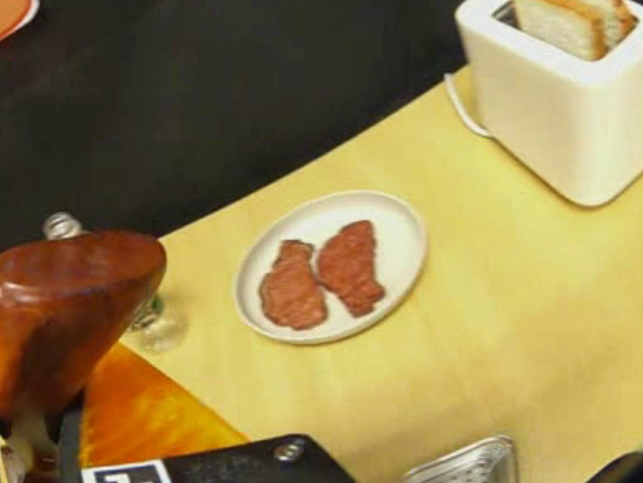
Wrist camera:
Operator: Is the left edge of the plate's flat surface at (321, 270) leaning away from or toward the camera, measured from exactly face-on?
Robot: Away.
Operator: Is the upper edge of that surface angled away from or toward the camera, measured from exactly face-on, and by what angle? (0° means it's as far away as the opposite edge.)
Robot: 34 degrees away.
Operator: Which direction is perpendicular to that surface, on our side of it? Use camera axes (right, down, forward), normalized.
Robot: (-0.28, -0.59, -0.76)
